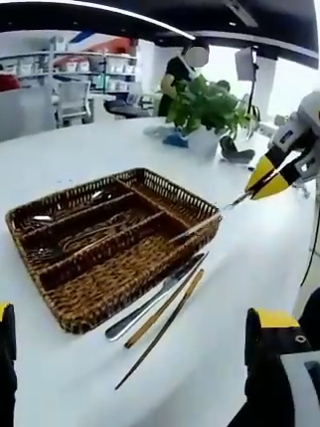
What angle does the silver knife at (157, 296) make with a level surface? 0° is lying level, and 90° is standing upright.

0°.

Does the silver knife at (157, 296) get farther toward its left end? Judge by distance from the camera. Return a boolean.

False

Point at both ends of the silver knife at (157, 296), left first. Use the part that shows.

(108, 339) and (203, 249)

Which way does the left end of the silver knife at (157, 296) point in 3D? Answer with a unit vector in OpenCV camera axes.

[-0.60, 0.38, -0.70]

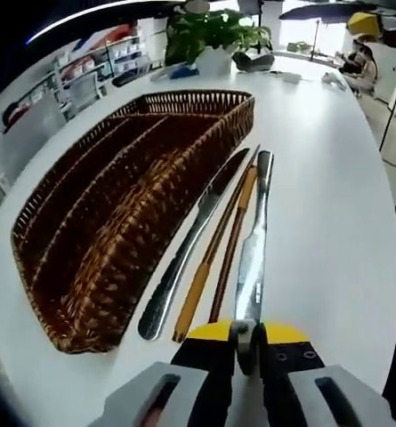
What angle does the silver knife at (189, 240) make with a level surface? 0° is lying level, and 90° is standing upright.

0°.

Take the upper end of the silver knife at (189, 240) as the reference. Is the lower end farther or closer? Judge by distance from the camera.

Closer.

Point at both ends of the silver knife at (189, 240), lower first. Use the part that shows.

(146, 339) and (243, 145)

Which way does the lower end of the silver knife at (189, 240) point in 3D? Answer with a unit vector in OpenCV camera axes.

[-0.42, 0.77, -0.48]

